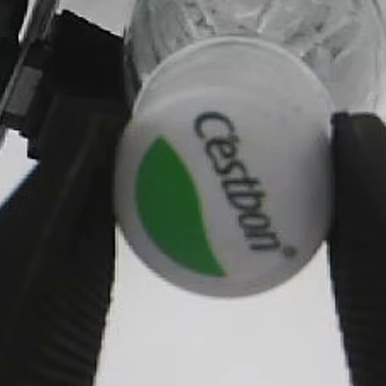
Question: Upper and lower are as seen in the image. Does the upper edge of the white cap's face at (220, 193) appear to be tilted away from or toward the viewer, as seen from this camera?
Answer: Toward the viewer

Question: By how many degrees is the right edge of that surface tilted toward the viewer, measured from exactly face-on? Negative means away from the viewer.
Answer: 6

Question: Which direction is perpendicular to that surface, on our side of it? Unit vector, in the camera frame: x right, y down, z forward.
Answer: [-0.14, 0.32, -0.94]

